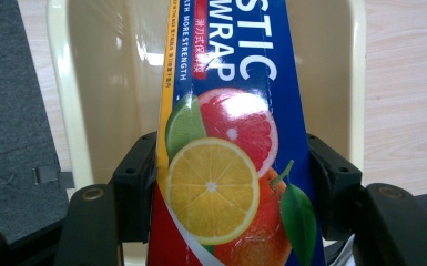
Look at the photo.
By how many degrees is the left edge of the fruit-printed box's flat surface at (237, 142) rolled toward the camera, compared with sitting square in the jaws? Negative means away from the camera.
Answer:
1
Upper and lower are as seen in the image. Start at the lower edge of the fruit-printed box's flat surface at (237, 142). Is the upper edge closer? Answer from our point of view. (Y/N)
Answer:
N
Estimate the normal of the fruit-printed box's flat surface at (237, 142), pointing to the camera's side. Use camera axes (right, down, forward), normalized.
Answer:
[0.07, -0.31, -0.95]
